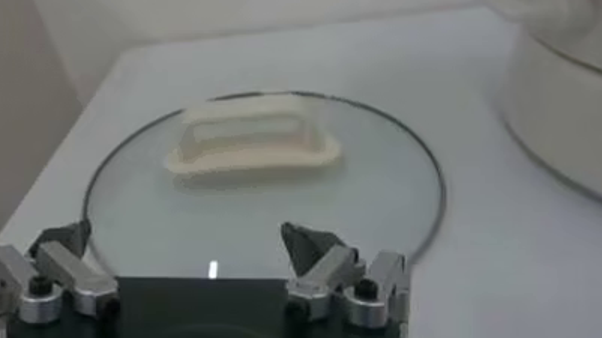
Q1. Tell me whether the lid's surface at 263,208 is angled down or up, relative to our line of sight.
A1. Up.

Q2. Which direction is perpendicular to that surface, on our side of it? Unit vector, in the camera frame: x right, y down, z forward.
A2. [-0.07, -0.78, -0.62]

